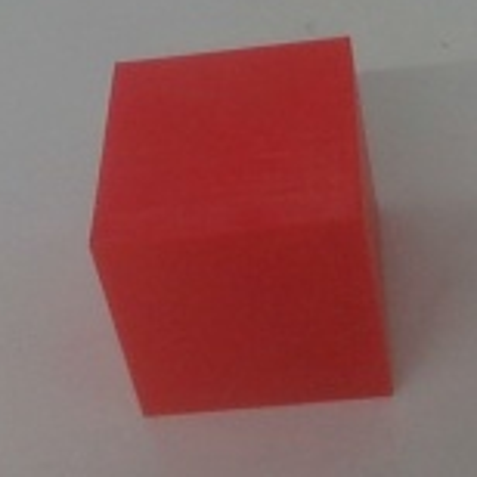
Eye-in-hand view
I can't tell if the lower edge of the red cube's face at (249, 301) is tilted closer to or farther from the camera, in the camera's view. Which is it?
farther from the camera

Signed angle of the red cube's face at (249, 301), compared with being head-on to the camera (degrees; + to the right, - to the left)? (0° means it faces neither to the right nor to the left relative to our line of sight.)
1

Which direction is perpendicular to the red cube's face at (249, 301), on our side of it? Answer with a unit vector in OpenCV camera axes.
[0.01, 0.73, -0.68]

